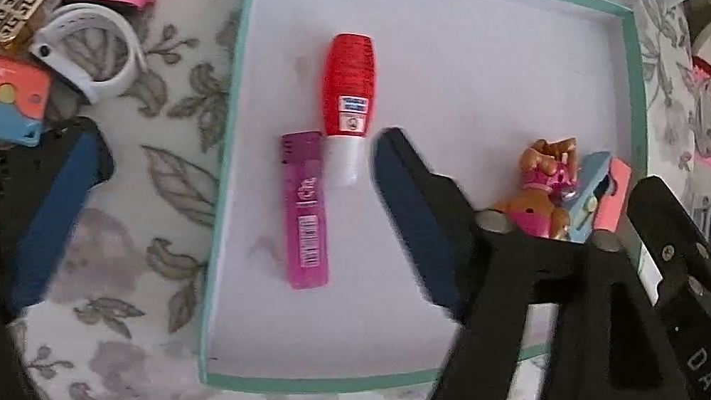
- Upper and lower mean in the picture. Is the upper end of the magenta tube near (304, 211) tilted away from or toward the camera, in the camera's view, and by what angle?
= 6 degrees toward
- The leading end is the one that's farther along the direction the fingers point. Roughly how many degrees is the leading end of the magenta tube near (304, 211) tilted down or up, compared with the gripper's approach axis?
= 55 degrees up
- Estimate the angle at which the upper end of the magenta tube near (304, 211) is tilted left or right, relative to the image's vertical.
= 3 degrees left
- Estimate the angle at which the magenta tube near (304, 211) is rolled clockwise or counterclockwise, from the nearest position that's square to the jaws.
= 3 degrees counterclockwise
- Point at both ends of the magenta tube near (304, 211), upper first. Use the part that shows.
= (300, 132) and (307, 289)
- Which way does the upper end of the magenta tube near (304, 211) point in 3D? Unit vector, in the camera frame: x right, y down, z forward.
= [-0.07, -0.99, -0.08]
